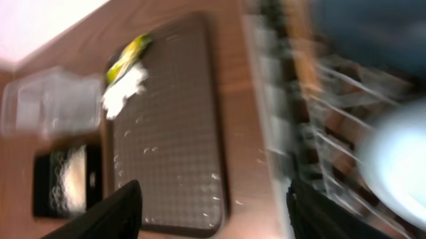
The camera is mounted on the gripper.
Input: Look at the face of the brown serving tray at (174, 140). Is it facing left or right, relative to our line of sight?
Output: left
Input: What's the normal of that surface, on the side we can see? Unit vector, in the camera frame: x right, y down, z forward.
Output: (-0.50, -0.11, -0.86)
